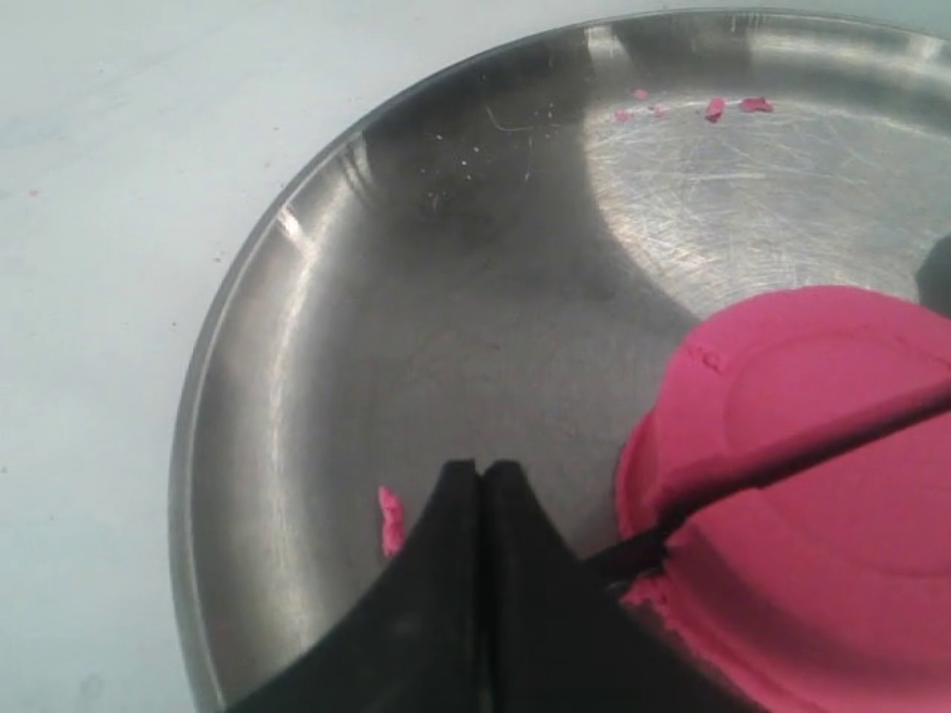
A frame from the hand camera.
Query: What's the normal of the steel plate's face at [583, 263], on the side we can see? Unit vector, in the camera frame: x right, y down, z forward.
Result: x=0.00, y=-0.54, z=-0.84
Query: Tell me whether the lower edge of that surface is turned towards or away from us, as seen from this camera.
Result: Towards.
